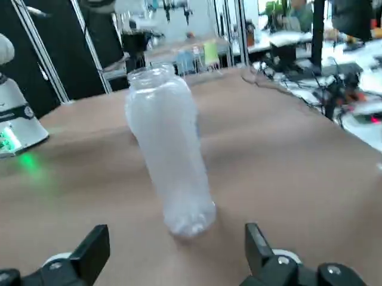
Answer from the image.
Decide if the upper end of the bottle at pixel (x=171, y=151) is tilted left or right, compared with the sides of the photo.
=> Left.
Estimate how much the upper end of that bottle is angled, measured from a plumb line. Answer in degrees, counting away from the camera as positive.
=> -1
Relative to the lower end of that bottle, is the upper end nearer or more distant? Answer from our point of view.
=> Nearer.
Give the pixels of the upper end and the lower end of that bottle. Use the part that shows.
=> (x=150, y=66) and (x=193, y=236)
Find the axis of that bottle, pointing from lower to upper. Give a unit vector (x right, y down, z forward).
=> [-0.18, -0.87, -0.46]
